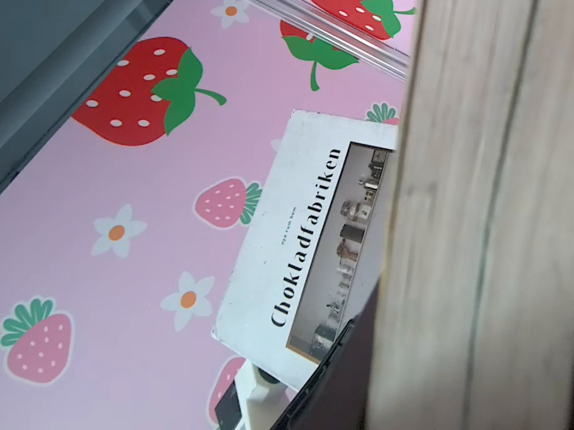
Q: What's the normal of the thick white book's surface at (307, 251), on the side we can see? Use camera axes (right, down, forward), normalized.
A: [-0.70, -0.15, -0.70]
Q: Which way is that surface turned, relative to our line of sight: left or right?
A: Left.
